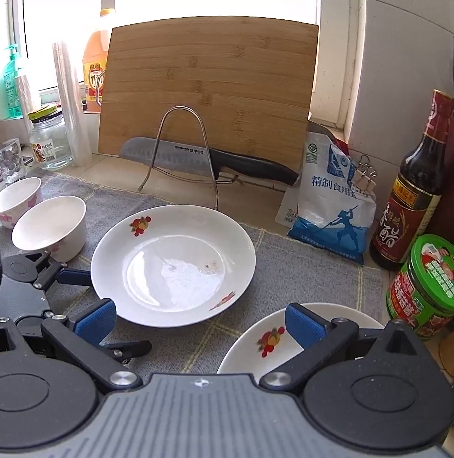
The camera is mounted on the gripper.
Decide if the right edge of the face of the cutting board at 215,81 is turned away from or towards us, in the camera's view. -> towards us
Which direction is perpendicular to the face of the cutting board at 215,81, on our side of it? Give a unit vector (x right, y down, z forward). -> [-0.28, 0.32, -0.91]
